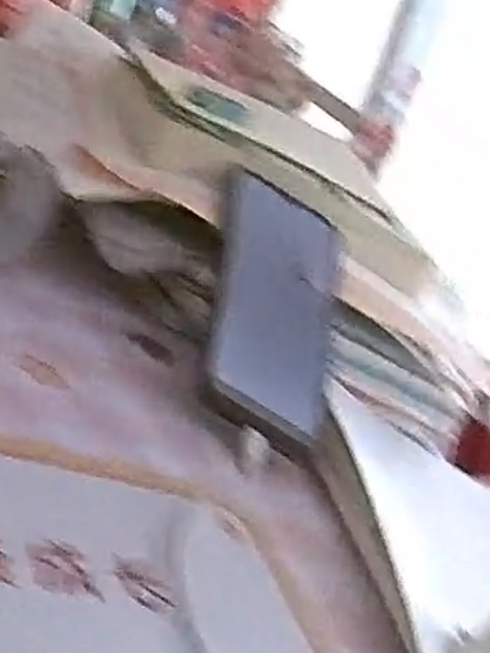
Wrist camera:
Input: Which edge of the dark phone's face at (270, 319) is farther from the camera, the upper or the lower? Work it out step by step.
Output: Normal (right, down, forward): (0.51, -0.41, -0.76)
Result: Upper
